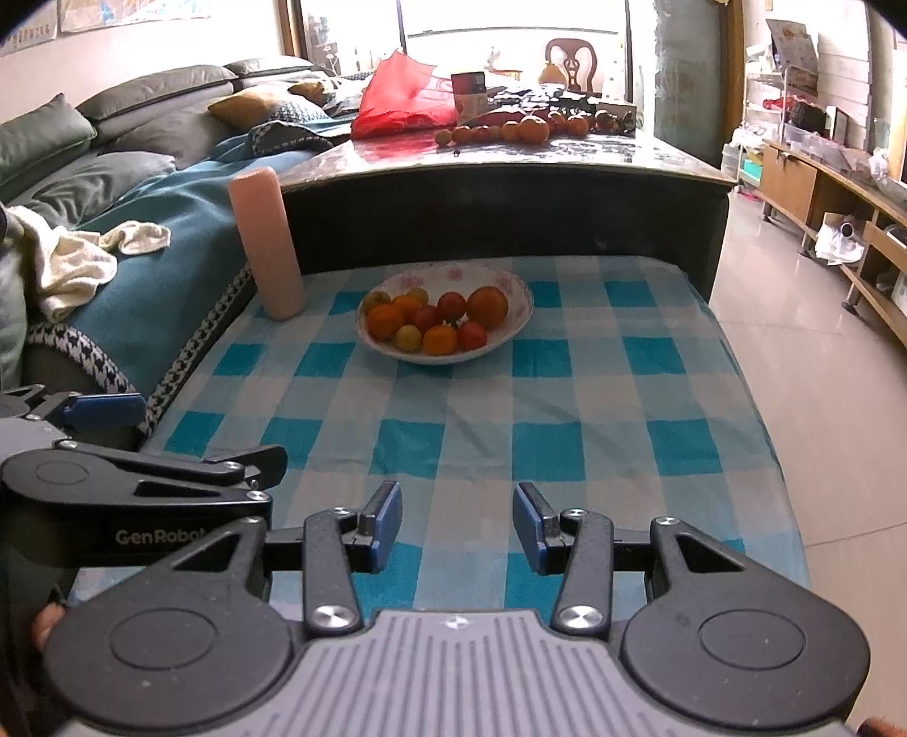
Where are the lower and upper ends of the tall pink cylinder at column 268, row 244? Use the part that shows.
column 289, row 319 and column 250, row 168

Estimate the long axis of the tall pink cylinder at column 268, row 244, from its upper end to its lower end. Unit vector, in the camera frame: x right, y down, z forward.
[0.04, 0.77, 0.63]

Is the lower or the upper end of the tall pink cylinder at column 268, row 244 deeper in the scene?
The lower end.

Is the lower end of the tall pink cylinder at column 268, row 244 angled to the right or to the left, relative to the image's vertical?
To the right.

